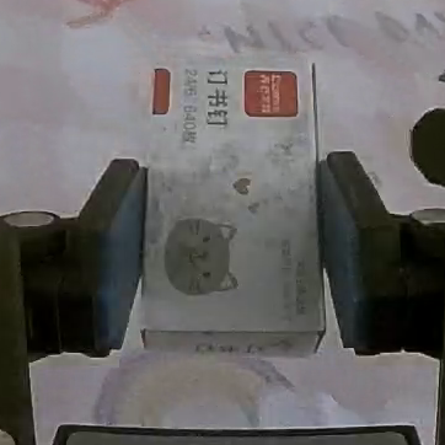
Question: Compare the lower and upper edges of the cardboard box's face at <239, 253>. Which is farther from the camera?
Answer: upper

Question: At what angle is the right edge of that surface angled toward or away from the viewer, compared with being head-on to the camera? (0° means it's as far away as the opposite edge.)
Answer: away by 1°

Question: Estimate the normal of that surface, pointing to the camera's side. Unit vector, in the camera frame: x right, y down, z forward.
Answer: (0.00, -0.40, -0.92)

